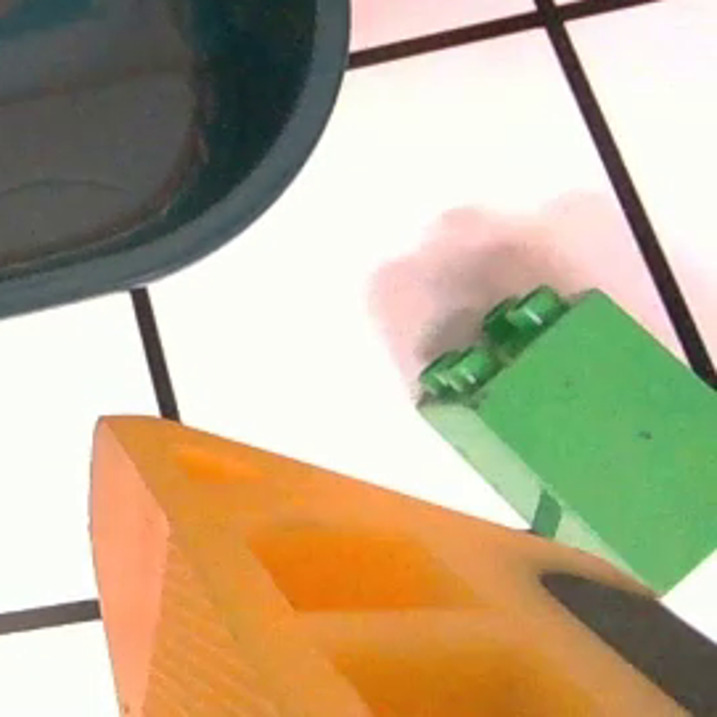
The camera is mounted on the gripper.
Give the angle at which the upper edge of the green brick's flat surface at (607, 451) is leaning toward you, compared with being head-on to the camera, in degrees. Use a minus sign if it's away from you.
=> -1
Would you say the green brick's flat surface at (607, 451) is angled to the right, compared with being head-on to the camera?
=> Yes
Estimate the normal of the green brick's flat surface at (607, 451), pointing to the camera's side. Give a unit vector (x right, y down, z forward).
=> (0.21, -0.07, -0.97)
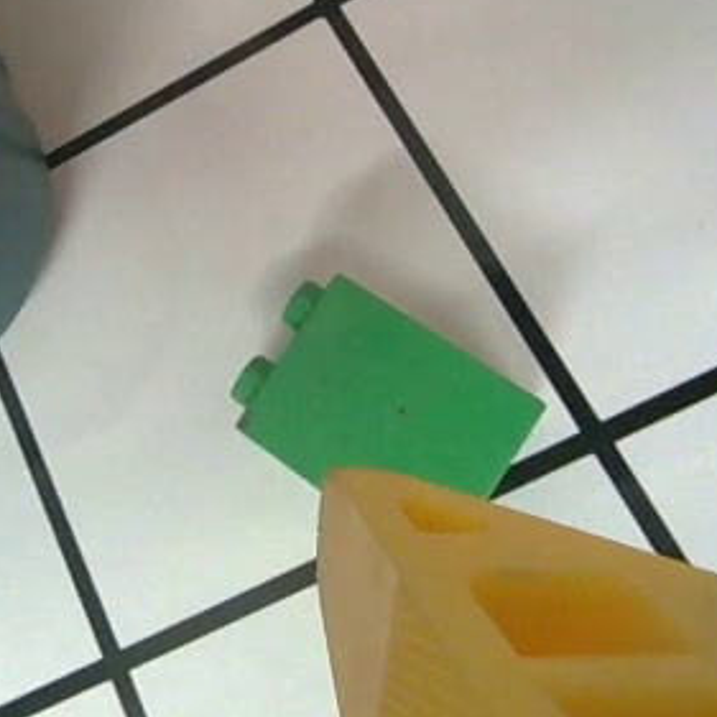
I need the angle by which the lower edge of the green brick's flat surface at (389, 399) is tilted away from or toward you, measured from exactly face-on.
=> 2 degrees toward me
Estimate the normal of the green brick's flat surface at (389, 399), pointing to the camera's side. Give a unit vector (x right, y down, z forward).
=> (-0.07, -0.08, -0.99)
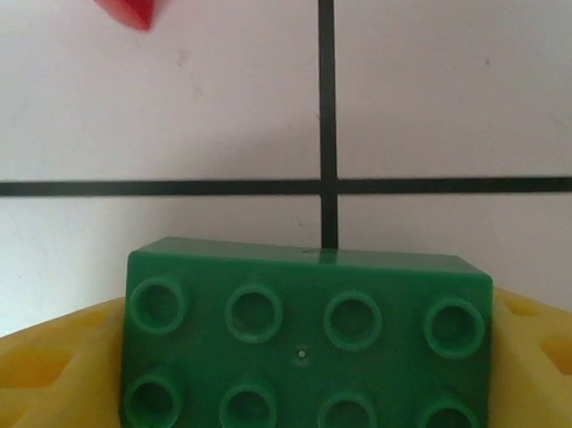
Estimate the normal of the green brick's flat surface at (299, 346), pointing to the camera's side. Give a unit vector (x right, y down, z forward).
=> (-0.06, 0.08, -0.99)
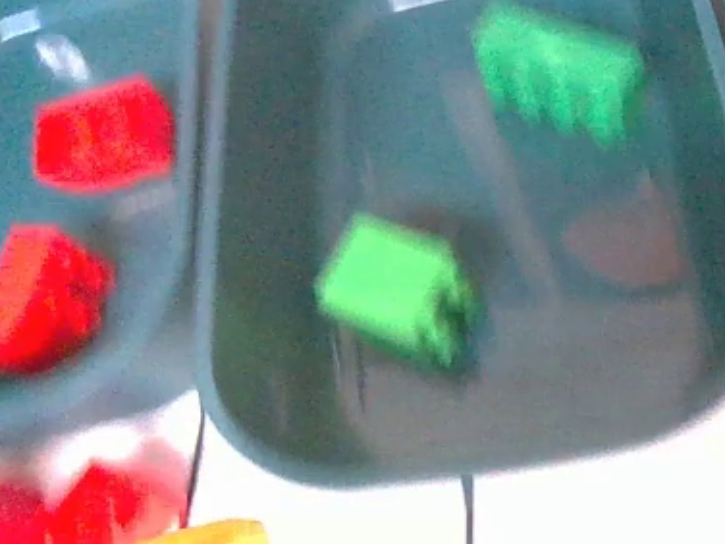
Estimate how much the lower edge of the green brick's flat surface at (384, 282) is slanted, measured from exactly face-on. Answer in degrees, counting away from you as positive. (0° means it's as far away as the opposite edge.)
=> -25
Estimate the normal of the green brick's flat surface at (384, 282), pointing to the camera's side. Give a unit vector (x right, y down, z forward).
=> (-0.33, -0.41, -0.85)
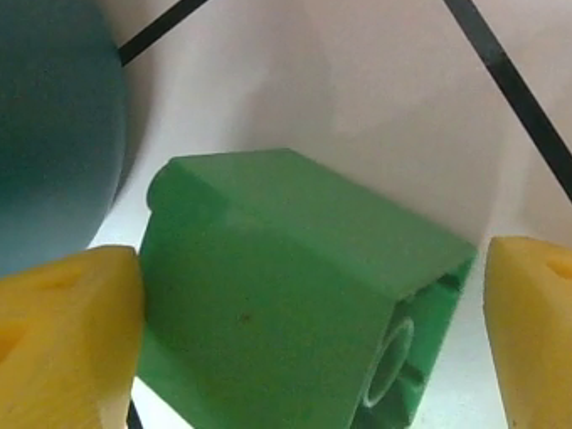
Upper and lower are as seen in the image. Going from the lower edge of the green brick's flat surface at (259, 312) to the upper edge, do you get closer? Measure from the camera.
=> Yes
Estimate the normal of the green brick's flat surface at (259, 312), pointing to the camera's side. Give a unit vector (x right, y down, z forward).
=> (-0.49, 0.11, -0.86)
